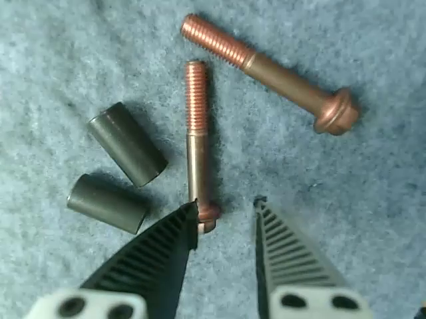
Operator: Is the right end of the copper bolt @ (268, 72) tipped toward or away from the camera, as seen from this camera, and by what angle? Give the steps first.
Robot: Ends: right (353, 124); left (183, 21)
Axis, left to right (right, down, forward): (0.86, 0.50, 0.06)
Result: away from the camera by 4 degrees
